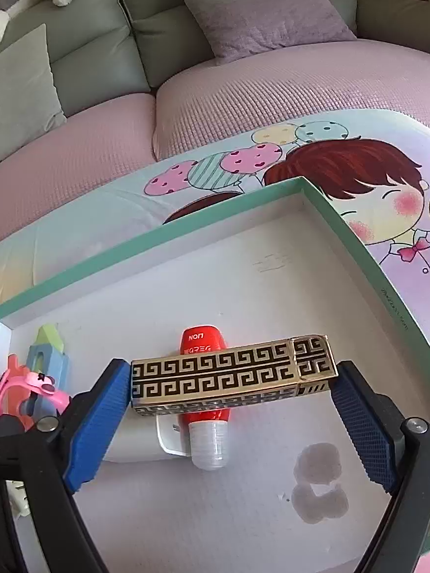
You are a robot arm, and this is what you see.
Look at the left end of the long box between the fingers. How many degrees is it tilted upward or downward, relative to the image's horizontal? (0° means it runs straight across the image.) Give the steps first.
Ends: left 130,392; right 333,355
Result: 10° down
